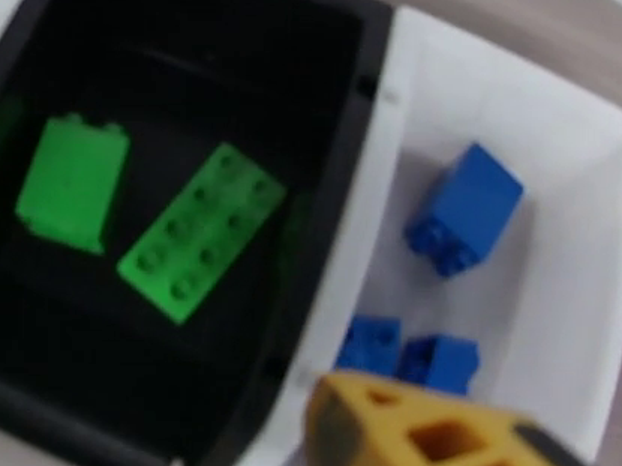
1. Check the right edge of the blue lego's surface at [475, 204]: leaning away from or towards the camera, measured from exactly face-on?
away
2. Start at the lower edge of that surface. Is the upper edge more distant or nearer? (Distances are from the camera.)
more distant
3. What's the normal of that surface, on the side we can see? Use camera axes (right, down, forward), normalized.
[0.22, -0.21, -0.95]
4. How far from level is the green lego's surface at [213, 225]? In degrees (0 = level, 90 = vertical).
3 degrees
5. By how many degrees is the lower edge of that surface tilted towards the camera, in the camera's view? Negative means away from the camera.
10
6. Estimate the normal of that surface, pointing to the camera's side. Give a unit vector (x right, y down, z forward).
[0.23, -0.17, -0.96]
